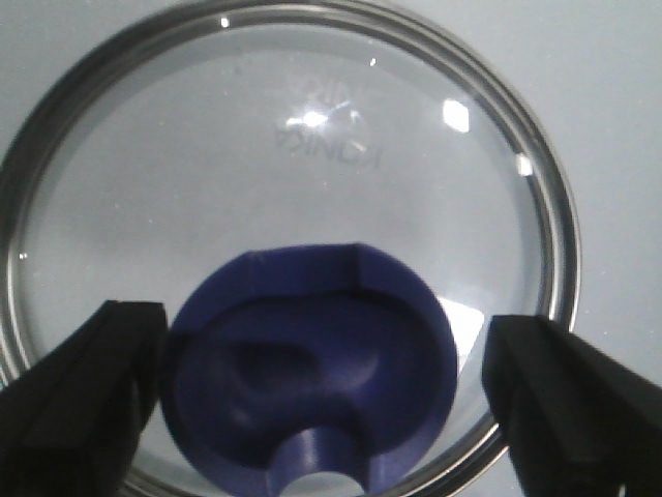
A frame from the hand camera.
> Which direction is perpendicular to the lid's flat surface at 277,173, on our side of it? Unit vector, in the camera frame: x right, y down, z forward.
[0.11, 0.24, -0.96]
